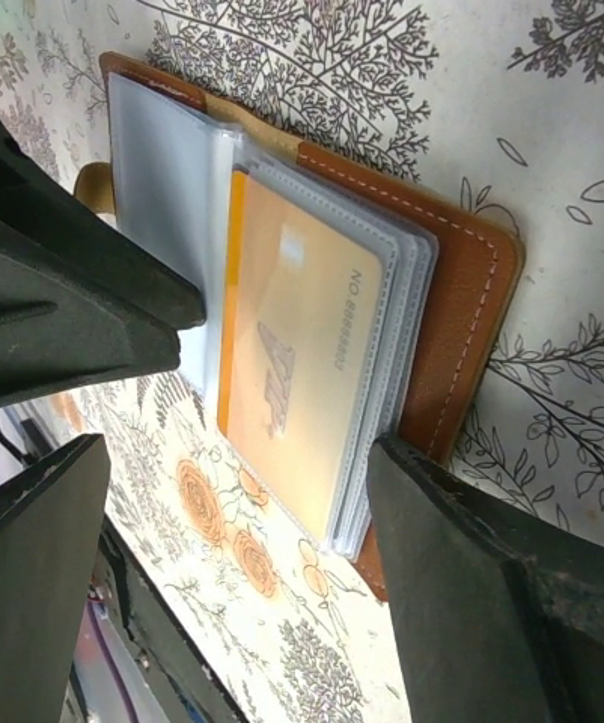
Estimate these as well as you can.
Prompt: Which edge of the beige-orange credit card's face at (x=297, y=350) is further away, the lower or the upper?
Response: Lower.

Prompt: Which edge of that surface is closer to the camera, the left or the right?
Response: Right.

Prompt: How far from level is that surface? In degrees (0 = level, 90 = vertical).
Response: 2 degrees.

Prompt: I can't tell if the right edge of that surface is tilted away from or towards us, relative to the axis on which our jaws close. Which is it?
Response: Towards.

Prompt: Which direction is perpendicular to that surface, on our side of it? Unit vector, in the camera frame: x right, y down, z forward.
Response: x=-0.80, y=0.27, z=-0.53

